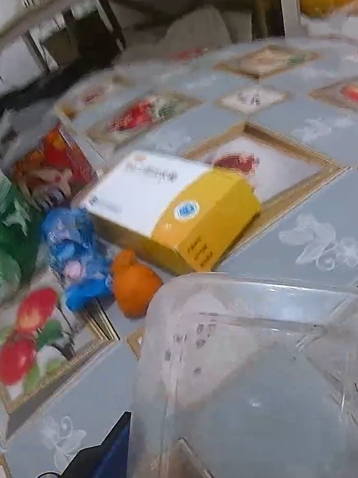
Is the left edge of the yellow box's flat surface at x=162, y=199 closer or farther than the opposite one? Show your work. Normal (right, down, forward): x=-0.34, y=-0.60, z=-0.72
Result: farther
